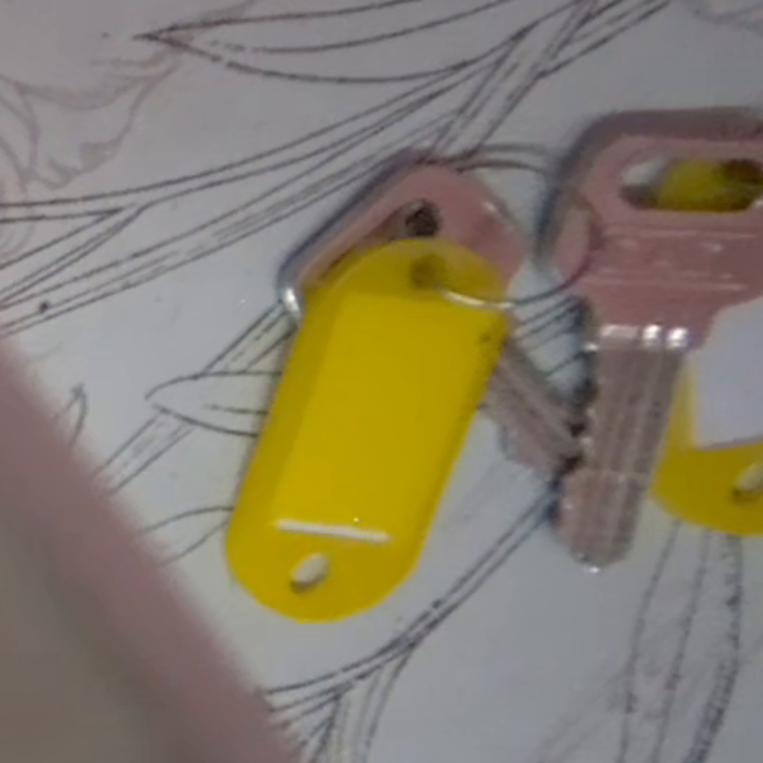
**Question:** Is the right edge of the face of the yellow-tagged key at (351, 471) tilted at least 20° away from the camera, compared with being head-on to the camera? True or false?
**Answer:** true

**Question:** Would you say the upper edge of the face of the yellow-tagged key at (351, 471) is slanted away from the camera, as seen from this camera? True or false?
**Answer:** false

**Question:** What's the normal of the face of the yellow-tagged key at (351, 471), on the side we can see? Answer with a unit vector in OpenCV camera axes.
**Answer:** x=0.64, y=0.30, z=-0.71

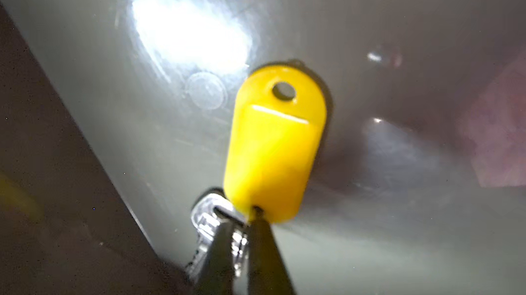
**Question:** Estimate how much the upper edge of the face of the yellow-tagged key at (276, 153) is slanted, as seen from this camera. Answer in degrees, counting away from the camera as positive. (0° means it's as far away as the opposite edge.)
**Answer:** -41

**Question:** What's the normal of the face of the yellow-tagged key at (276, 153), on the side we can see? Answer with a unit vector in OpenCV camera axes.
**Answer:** x=-0.21, y=0.64, z=-0.74

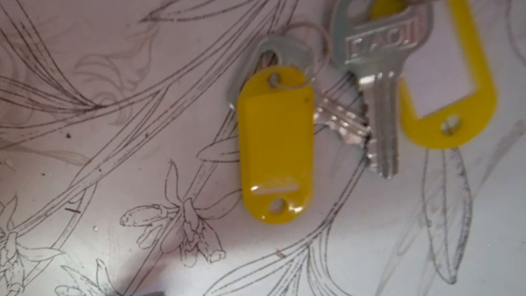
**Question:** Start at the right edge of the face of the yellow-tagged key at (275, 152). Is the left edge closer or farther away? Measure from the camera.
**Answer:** closer

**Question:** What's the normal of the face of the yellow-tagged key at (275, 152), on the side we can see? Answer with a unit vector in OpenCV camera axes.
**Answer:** x=0.21, y=0.25, z=-0.95

